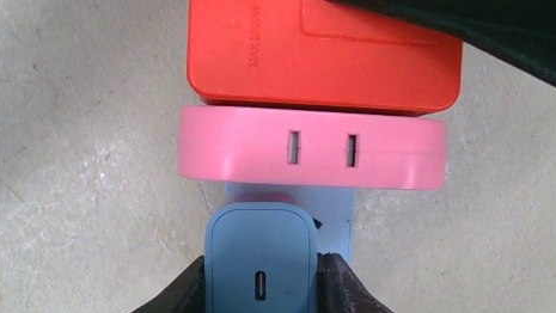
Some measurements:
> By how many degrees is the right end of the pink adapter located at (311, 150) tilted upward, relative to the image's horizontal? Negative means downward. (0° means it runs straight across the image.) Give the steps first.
Ends: right (446, 154); left (178, 146)
Result: -2
